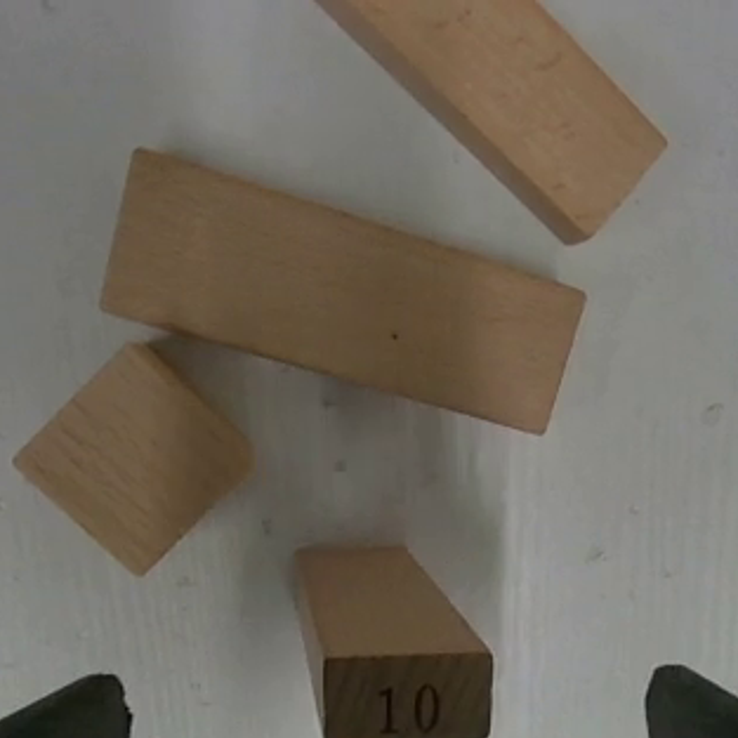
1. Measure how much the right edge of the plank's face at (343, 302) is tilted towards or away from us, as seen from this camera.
away by 6°
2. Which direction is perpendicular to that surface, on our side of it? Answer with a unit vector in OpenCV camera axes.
[0.13, 0.02, -0.99]
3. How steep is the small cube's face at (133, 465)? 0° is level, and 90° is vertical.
1°
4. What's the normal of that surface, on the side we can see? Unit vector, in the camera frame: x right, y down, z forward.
[0.12, 0.02, -0.99]
